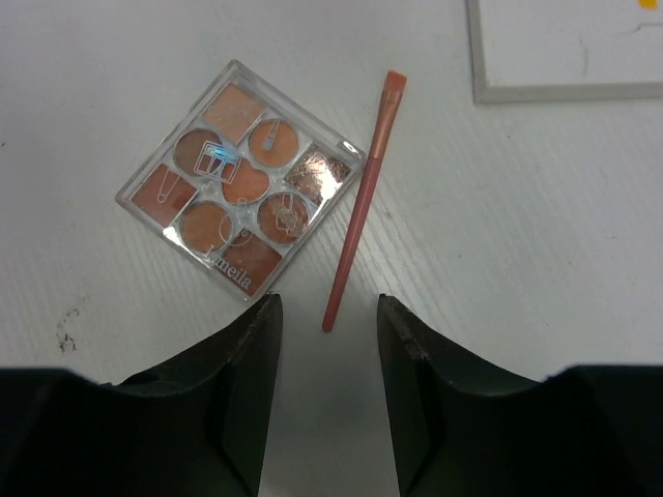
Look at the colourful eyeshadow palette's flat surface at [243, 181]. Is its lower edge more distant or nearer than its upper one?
Nearer.
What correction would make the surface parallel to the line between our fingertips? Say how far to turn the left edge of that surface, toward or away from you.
0 degrees.
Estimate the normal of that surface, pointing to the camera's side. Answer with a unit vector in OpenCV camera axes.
(0.00, -0.14, -0.99)
